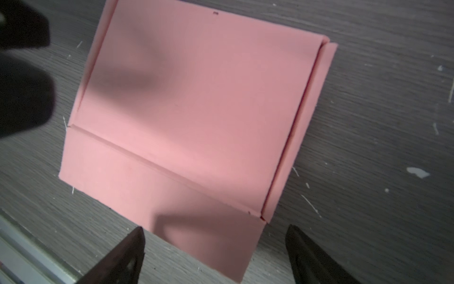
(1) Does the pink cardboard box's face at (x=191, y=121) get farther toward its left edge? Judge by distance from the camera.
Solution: Yes.
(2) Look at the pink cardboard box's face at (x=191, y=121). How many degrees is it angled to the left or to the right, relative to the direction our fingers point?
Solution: 12 degrees to the left.
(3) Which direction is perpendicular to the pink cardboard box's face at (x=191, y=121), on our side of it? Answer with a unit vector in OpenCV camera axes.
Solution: x=-0.13, y=-0.09, z=-0.99
